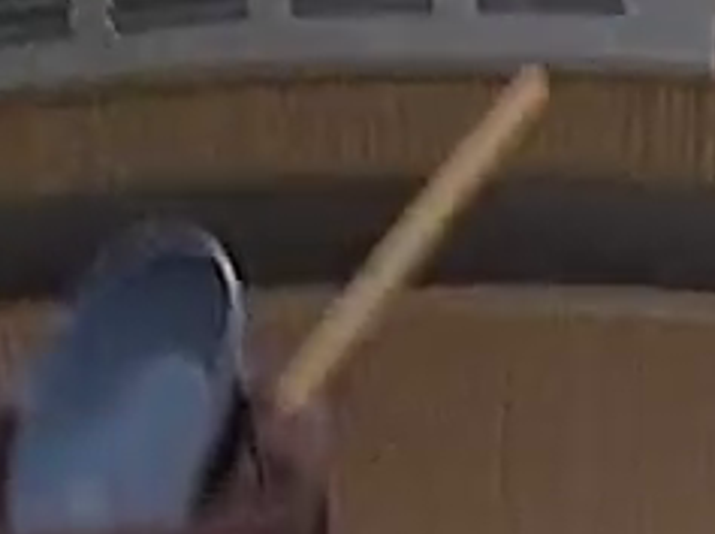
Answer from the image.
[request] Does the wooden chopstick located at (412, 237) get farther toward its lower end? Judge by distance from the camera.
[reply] nope
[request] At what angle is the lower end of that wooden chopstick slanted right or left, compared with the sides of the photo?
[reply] 38° left
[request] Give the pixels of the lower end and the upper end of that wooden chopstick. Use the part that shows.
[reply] (283, 410) and (547, 72)
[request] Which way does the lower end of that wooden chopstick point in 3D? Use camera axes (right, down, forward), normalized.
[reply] x=-0.53, y=0.77, z=-0.36
